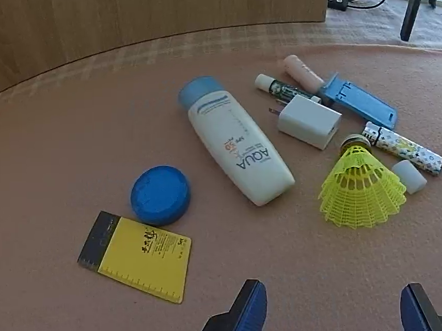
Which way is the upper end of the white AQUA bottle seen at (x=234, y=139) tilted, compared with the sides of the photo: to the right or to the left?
To the left.
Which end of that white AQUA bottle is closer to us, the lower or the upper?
The lower end.
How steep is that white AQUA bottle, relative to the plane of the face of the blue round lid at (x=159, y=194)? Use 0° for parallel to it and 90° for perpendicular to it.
3°.
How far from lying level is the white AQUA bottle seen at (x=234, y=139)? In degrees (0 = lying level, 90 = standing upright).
5°.
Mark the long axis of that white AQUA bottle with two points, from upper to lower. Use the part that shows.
(x=189, y=81) and (x=280, y=197)
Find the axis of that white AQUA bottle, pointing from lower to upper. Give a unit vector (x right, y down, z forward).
x=-0.52, y=-0.70, z=0.49
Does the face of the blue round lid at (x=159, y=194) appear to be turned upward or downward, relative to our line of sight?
Upward.
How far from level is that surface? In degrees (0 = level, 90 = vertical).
2°.
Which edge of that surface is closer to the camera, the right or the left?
The right edge.
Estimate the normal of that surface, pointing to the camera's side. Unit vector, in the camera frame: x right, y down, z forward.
x=-0.12, y=-0.57, z=-0.82
